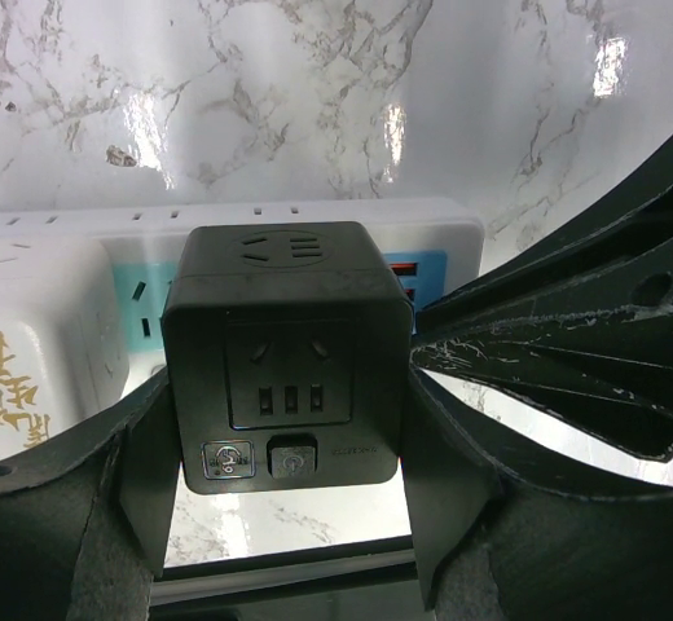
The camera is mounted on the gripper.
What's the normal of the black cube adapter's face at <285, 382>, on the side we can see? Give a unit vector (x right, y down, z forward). (0.14, 0.41, -0.90)
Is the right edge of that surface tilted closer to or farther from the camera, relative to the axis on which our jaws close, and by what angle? 4 degrees farther from the camera
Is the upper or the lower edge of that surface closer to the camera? the upper edge
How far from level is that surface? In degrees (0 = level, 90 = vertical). 2 degrees
